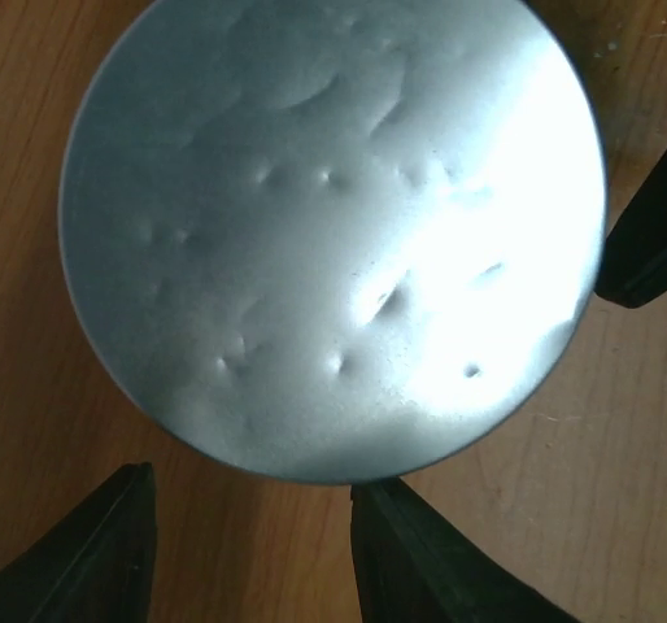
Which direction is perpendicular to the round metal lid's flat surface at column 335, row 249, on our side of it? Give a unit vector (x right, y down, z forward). x=0.16, y=0.02, z=-0.99
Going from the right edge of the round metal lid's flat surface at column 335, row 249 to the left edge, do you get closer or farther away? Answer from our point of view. Closer
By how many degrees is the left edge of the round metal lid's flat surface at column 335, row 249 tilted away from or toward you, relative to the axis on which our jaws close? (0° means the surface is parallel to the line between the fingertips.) 0°
